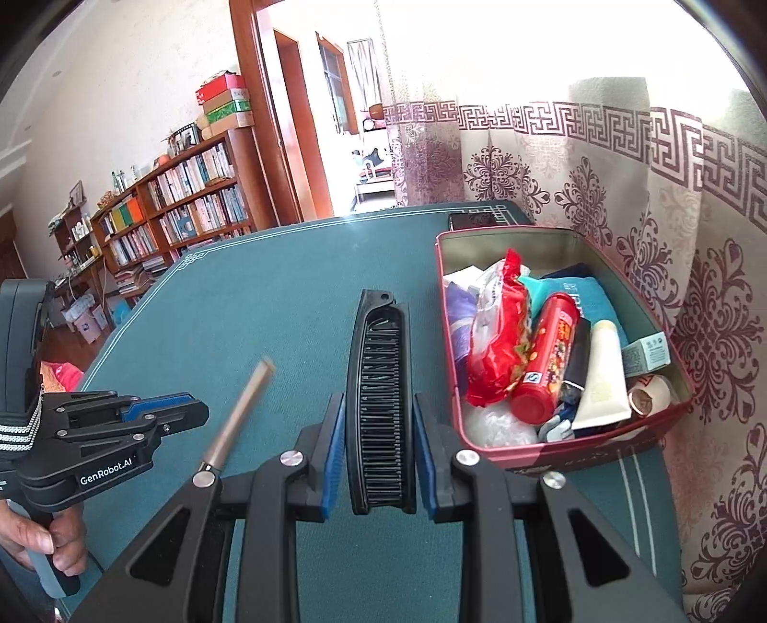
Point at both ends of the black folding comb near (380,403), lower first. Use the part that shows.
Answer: (378,515) and (381,290)
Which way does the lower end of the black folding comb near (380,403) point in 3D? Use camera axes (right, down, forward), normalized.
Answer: (-0.01, 0.81, -0.59)
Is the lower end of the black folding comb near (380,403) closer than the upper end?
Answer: Yes
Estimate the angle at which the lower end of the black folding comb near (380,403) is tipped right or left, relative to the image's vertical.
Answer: 1 degree left
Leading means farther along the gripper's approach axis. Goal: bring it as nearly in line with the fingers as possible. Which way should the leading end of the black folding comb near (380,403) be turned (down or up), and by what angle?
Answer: Turn it 43 degrees down
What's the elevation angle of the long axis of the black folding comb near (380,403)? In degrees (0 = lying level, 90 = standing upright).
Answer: 15 degrees
